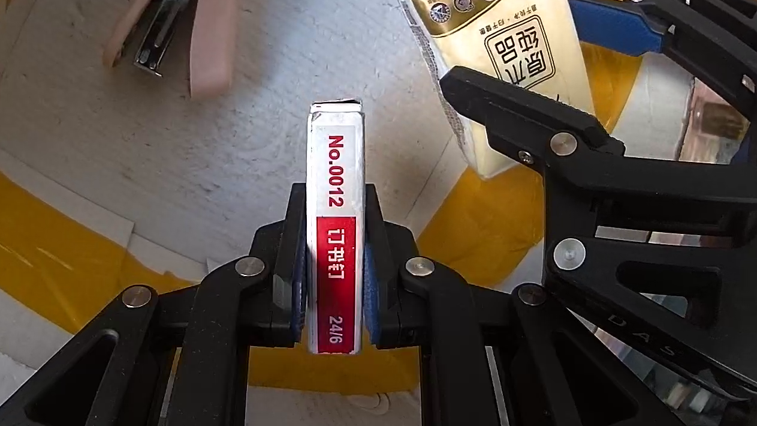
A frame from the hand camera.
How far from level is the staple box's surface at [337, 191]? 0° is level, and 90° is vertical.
27°

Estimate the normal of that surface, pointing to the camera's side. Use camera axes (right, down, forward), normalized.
(0.10, 0.16, -0.98)

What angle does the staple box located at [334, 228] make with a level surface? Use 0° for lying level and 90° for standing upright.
14°

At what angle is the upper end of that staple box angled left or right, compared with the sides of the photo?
right by 1°

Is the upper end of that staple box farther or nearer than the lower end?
nearer

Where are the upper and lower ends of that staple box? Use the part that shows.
[336, 100] and [332, 354]

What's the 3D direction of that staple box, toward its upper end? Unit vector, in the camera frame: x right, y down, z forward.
(0.02, -0.98, -0.18)

